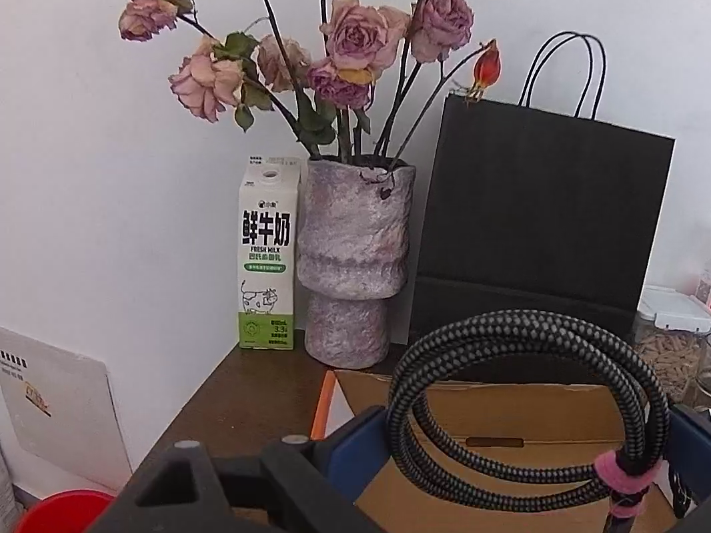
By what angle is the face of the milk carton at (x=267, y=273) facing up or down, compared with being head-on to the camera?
18° down.
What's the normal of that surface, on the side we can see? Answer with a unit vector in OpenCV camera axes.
(0.02, 0.29, -0.96)
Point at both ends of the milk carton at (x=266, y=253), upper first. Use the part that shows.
(x=271, y=156) and (x=267, y=349)
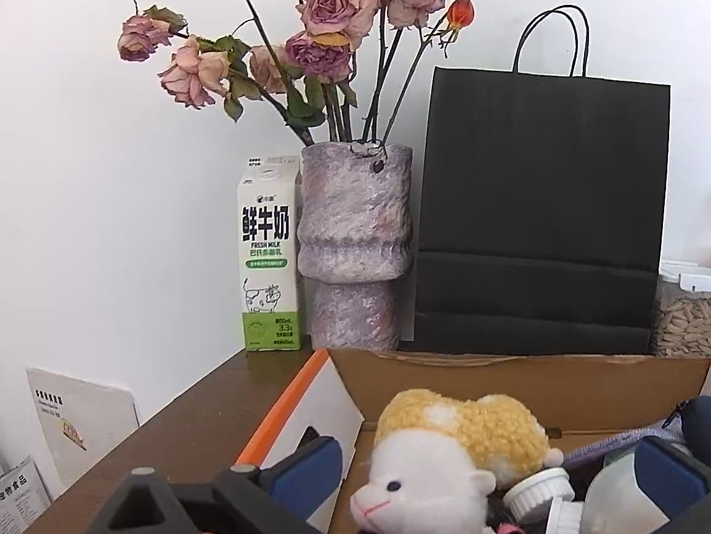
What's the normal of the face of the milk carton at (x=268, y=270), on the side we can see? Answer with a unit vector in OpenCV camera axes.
(-0.06, 0.15, -0.99)
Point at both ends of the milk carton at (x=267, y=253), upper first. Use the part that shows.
(x=268, y=156) and (x=273, y=350)
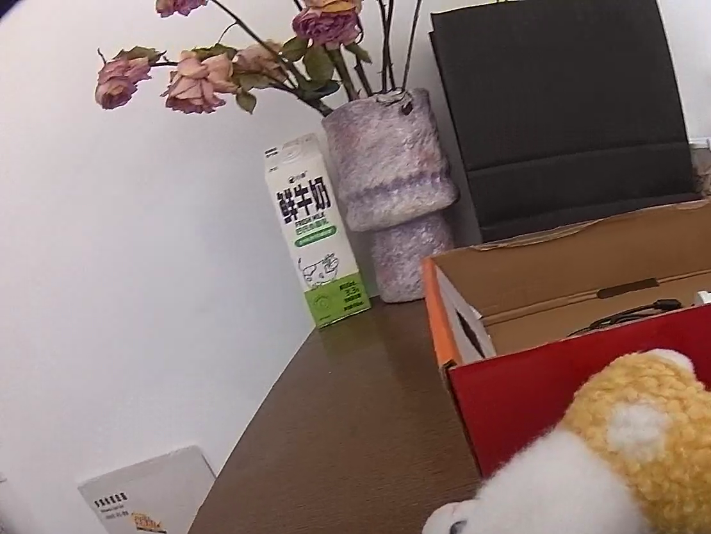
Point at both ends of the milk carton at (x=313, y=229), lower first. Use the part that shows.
(x=341, y=319) and (x=288, y=140)
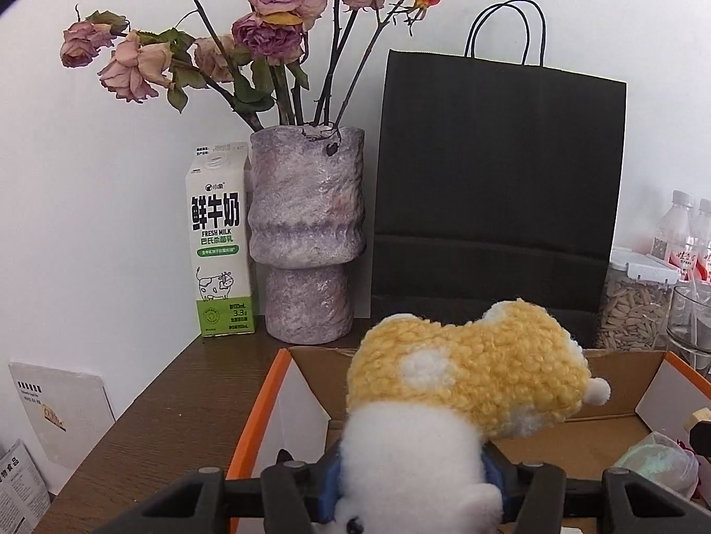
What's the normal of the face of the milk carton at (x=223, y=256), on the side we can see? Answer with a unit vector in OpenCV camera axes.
(0.11, 0.23, -0.97)
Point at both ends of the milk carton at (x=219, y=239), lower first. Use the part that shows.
(x=226, y=335) and (x=219, y=144)
